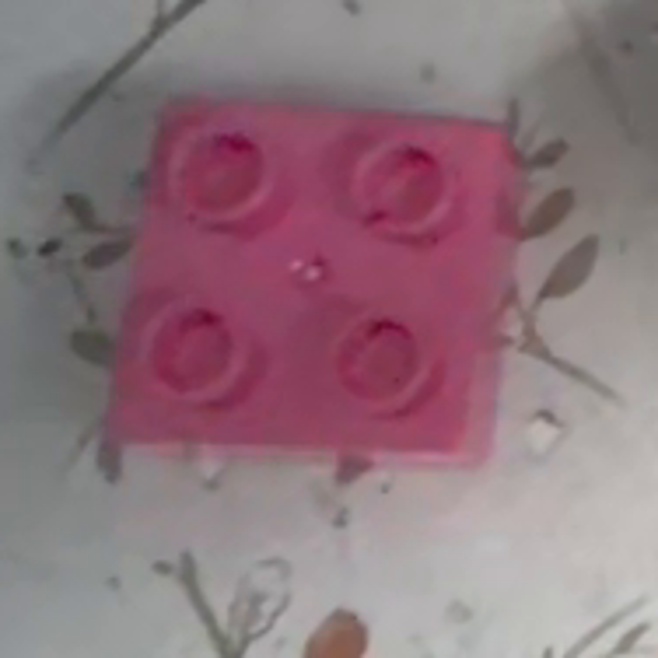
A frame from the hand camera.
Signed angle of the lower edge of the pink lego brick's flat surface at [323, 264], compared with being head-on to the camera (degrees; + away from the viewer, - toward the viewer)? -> -11
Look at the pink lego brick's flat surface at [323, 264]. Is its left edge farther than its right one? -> Yes.
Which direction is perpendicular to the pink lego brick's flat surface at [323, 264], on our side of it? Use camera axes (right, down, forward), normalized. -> [-0.17, -0.17, -0.97]
